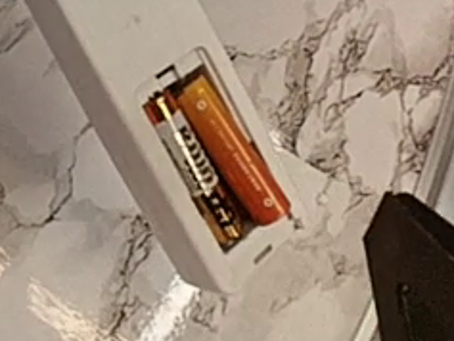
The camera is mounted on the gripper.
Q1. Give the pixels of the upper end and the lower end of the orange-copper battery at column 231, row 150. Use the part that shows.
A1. column 185, row 77 and column 277, row 222

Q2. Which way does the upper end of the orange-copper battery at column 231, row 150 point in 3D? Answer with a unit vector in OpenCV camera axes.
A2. (-0.52, -0.82, -0.24)

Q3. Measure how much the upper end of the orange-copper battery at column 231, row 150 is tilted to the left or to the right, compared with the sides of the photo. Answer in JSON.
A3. {"direction": "left", "degrees": 32}

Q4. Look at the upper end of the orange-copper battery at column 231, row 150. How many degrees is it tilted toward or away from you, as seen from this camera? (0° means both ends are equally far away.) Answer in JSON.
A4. {"direction": "toward", "degrees": 13}

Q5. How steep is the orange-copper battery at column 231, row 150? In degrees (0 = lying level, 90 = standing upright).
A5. 6°

